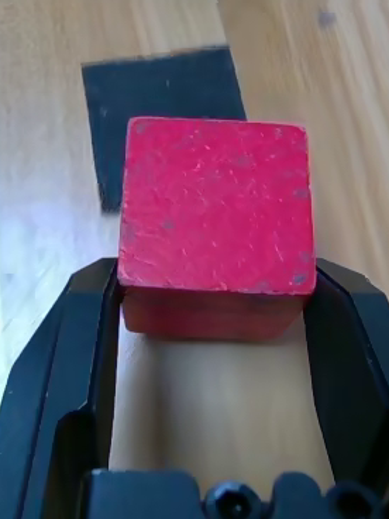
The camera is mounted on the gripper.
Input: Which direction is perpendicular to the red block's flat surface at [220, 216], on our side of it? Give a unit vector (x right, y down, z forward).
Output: x=0.07, y=-0.35, z=-0.93
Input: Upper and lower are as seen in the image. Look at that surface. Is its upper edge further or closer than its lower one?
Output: Further
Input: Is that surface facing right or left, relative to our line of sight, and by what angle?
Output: Right by 7 degrees
